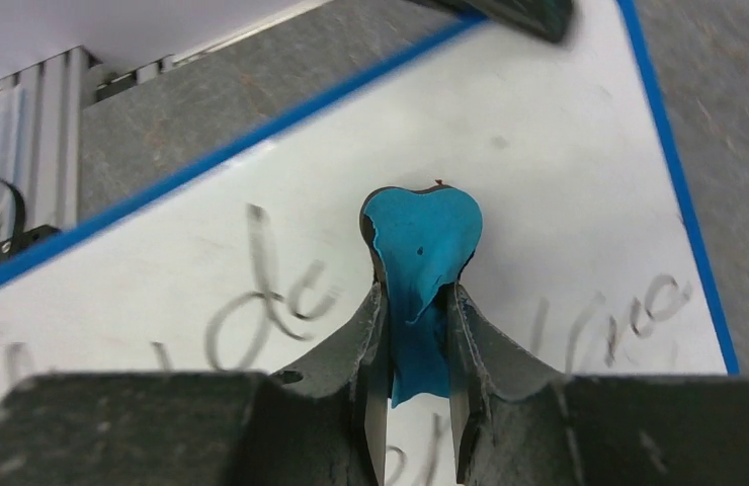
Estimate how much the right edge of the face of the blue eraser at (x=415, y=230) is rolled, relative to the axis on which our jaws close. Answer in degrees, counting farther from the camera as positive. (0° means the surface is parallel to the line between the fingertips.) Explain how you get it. Normal (right, down, forward): [0.02, -0.03, -1.00]
Line between the fingertips: [0.99, 0.00, -0.12]
Result: 8
